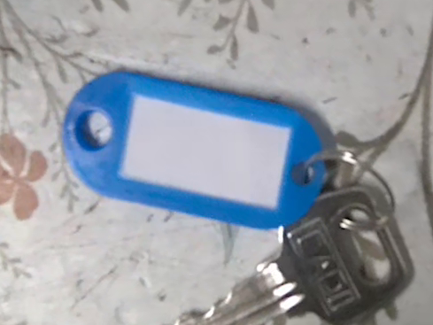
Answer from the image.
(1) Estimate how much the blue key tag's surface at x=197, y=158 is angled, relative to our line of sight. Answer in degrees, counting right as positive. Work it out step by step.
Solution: Normal (right, down, forward): x=-0.17, y=0.09, z=-0.98
Result: -12
